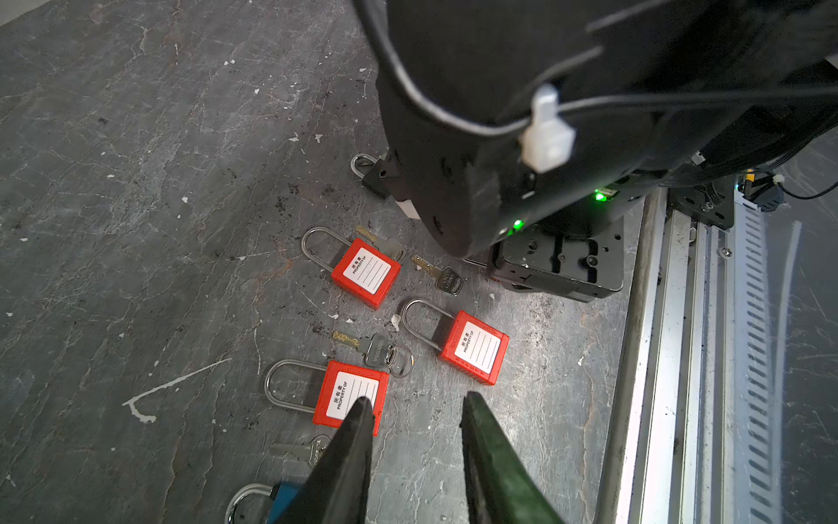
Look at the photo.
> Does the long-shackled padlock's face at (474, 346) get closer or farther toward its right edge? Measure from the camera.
farther
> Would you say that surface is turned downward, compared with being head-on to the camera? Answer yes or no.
no
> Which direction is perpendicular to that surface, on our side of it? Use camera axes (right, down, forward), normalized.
(0.12, -0.38, -0.92)
